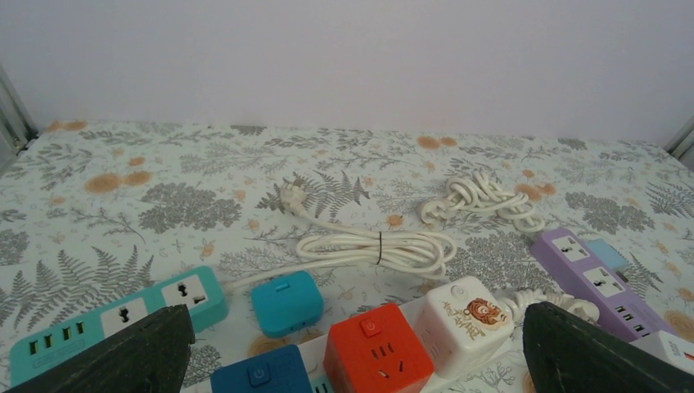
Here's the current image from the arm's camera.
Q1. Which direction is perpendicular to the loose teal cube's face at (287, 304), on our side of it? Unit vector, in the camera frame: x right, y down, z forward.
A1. (0.10, -0.70, -0.71)

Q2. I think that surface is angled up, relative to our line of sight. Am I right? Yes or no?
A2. yes

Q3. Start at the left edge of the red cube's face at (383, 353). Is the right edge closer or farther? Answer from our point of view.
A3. farther

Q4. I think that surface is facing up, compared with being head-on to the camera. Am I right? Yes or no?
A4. yes

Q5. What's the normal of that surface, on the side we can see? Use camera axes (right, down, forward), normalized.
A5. (0.11, -0.72, -0.69)

